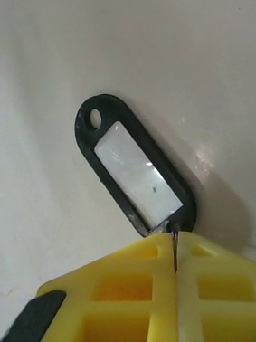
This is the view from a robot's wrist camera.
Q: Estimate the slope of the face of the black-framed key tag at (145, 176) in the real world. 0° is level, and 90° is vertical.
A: 3 degrees
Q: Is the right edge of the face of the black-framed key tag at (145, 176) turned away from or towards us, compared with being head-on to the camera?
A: towards us
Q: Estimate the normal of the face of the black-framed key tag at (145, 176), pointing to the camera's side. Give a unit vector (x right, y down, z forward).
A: (-0.60, 0.27, -0.76)
